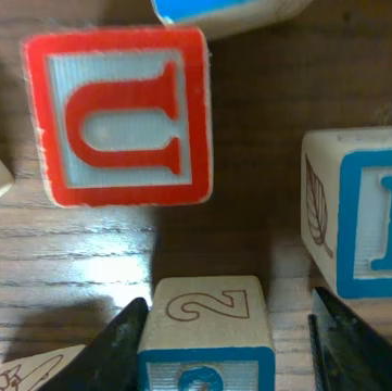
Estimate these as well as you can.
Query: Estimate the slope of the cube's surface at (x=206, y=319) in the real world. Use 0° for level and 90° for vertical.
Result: 90°.
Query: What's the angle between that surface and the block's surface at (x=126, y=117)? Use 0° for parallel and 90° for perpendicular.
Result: 90°.
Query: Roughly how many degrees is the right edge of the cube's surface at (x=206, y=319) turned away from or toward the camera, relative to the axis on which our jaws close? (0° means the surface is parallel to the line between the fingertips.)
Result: 2° toward.
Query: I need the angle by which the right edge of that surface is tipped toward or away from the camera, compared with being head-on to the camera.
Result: 4° toward.
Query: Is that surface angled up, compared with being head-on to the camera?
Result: Yes.
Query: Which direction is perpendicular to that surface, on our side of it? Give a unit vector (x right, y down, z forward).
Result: x=-0.05, y=-0.96, z=-0.26
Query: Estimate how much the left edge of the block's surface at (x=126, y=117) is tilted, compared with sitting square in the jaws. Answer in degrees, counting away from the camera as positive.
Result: -1
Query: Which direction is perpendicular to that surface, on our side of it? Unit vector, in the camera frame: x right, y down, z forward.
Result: x=-0.06, y=0.27, z=-0.96
